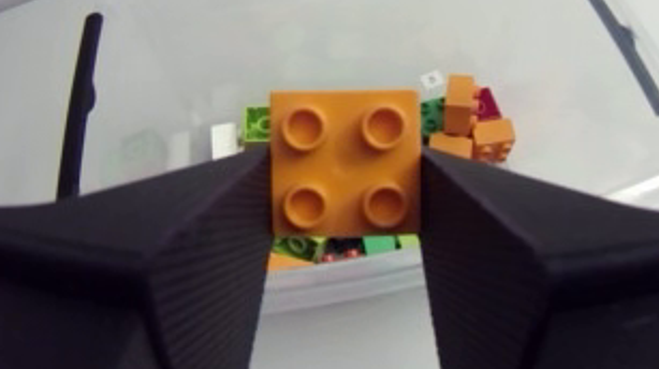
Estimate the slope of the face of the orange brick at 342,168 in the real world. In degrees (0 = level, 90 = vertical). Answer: 28°
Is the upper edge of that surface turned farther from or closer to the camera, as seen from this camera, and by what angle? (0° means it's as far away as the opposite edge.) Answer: 3° closer to the camera
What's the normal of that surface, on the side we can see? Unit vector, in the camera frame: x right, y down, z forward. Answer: (-0.02, 0.08, -1.00)
